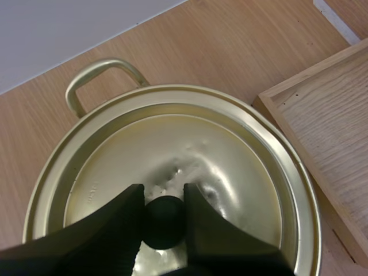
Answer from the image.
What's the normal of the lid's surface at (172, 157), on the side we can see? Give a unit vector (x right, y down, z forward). [-0.06, -0.16, -0.98]
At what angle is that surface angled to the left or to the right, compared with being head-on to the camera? 6° left
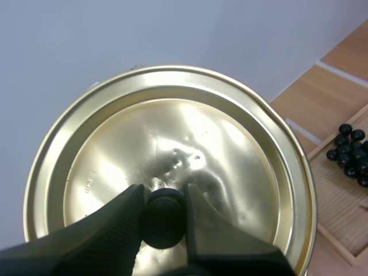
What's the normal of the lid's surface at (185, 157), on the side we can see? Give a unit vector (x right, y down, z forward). [-0.07, -0.06, -1.00]
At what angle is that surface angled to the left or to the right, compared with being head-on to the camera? 3° left
